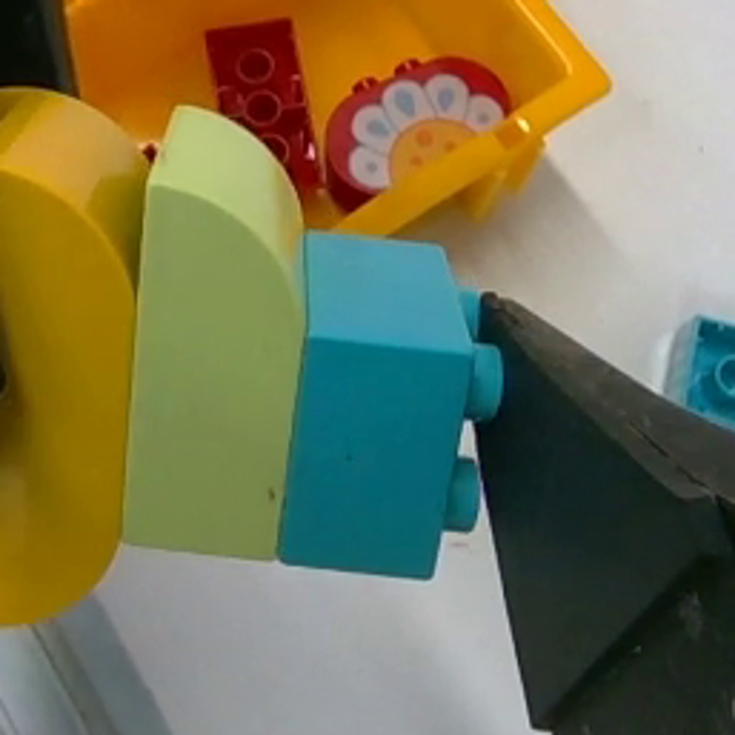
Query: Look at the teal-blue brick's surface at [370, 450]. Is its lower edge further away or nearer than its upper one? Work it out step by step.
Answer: Normal (right, down, forward): [0.05, 0.37, -0.93]
Result: Further away
